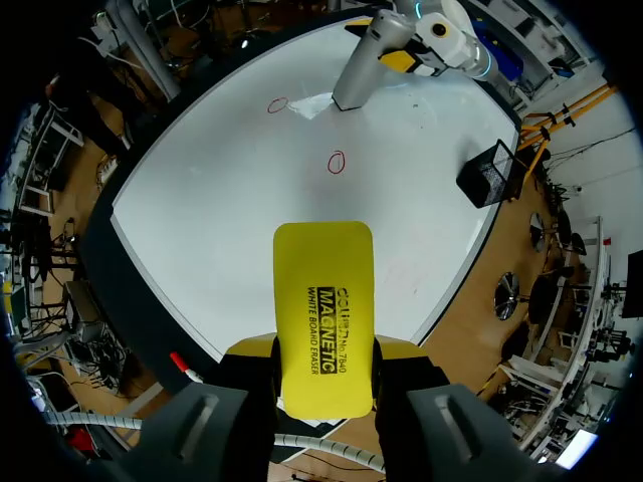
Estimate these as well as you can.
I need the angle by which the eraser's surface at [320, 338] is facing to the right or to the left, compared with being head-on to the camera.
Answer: 0 degrees
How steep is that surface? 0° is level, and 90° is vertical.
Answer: 5 degrees
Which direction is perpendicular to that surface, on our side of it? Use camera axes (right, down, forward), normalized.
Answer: [-0.01, -0.16, -0.99]
